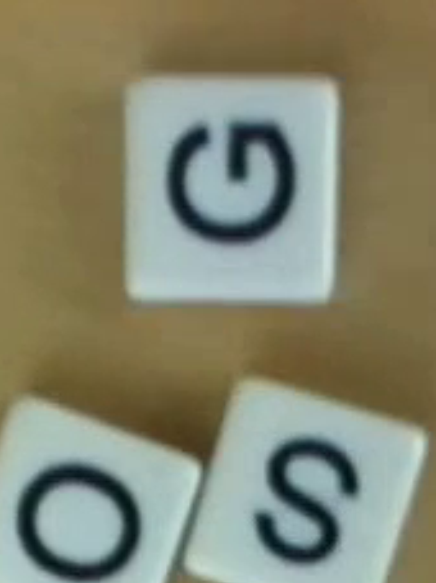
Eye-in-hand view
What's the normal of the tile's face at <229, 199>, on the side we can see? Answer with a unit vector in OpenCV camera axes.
[0.00, -0.06, -1.00]
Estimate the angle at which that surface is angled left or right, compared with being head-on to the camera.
0 degrees
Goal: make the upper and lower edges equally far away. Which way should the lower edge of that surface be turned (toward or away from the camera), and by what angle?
turn it 6 degrees away from the camera
